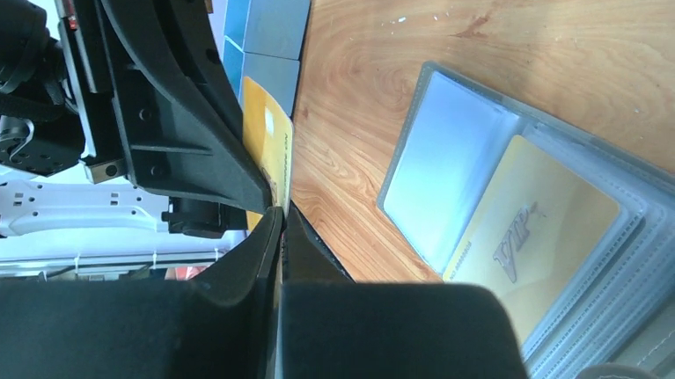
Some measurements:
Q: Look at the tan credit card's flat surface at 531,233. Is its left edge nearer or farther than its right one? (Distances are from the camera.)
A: farther
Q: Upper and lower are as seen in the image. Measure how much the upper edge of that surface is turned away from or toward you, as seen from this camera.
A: 2° away from me
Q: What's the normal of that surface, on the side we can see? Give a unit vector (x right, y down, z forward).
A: x=-0.95, y=-0.09, z=-0.30
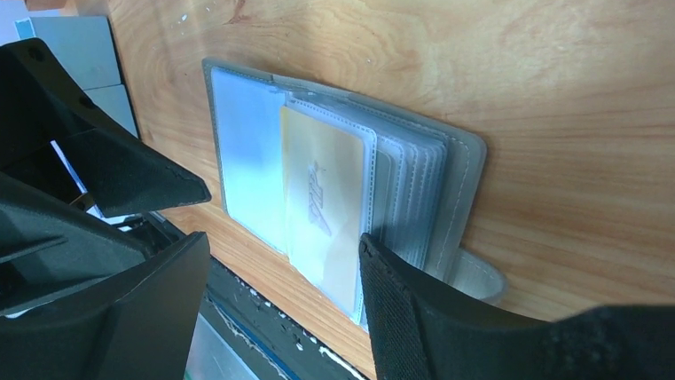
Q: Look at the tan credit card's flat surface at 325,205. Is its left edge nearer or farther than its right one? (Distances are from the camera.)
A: farther
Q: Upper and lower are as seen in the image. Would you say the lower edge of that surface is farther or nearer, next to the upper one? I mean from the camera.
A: farther
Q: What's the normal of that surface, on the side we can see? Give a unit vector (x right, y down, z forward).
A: x=-0.75, y=0.31, z=-0.59
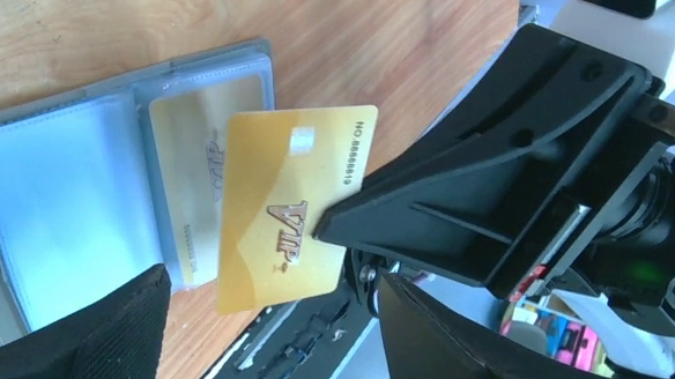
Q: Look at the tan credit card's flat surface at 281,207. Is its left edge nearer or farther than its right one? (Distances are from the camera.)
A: nearer
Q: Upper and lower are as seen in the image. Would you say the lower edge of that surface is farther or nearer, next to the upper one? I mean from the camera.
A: farther
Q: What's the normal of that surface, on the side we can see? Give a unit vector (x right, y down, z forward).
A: x=0.44, y=0.50, z=-0.75
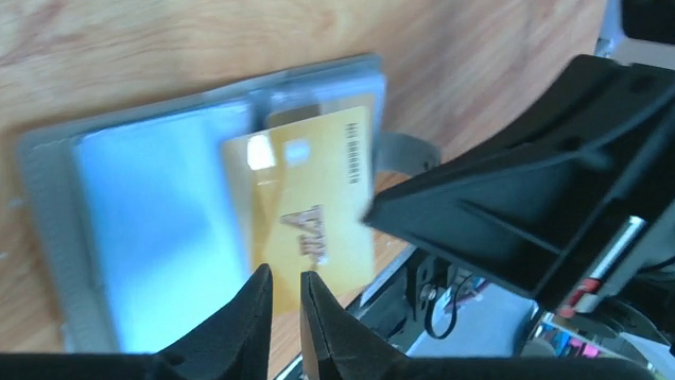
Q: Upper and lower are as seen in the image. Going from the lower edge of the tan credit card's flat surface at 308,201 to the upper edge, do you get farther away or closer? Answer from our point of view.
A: closer
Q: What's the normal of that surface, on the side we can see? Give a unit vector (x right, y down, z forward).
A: x=0.52, y=0.36, z=-0.78
